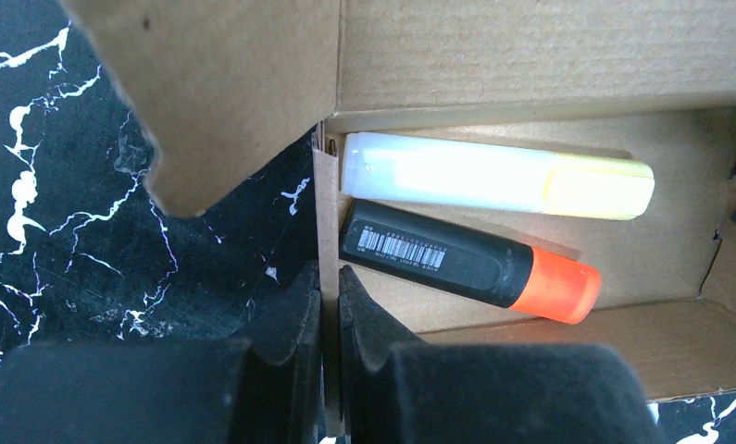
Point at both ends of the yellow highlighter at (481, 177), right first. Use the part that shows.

(652, 192) and (343, 165)

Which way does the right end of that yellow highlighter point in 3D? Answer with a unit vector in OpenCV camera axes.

x=0.99, y=0.07, z=0.16

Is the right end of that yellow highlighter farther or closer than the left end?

farther

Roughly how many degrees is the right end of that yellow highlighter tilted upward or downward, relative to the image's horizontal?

down by 5 degrees

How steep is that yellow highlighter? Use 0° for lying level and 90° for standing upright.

2 degrees

